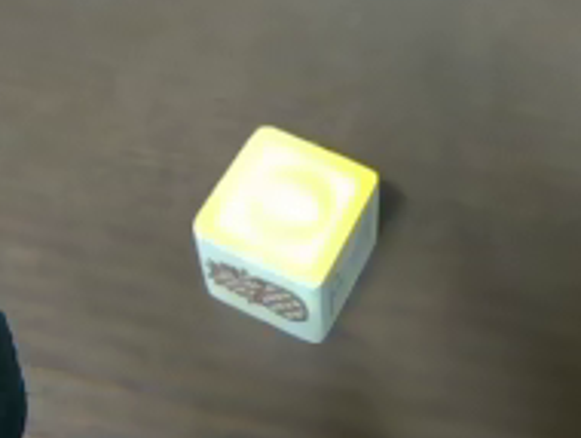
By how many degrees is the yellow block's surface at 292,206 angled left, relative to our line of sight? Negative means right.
6
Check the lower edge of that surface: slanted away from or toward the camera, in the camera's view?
toward the camera
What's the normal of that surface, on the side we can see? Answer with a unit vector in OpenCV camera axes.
x=-0.09, y=-0.45, z=-0.89
